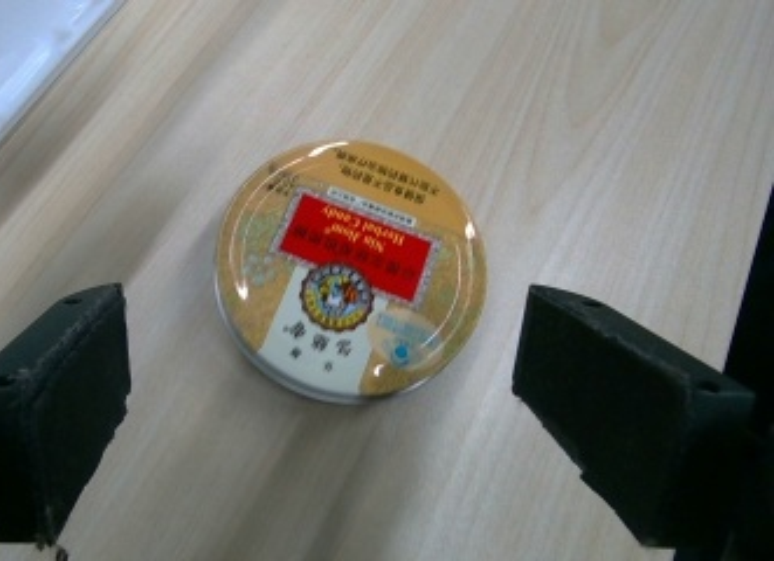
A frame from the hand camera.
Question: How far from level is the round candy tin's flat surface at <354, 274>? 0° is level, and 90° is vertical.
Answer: 1 degree.

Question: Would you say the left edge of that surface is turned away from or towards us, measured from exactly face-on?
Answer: Towards.

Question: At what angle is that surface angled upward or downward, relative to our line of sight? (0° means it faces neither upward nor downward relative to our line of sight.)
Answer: Up by 20 degrees.

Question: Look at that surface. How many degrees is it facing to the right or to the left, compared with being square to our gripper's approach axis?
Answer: Right by 4 degrees.

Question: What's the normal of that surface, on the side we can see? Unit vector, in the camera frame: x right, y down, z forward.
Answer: x=0.25, y=-0.33, z=-0.91

